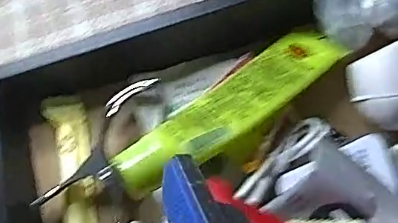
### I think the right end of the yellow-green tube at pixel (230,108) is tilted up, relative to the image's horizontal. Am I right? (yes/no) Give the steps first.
Ends: right (336,33); left (119,177)
Result: Yes.

